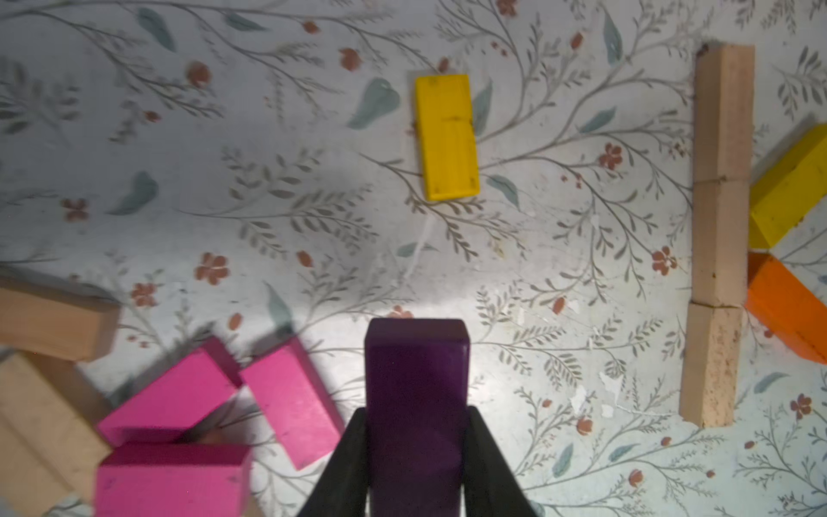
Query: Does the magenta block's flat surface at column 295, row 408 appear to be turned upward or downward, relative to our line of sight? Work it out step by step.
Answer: Normal (right, down, forward): x=0.16, y=0.08, z=-0.98
Result: Down.
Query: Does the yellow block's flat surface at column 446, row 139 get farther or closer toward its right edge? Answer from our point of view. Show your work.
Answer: Normal (right, down, forward): x=0.15, y=0.08, z=-0.99
Result: Farther.
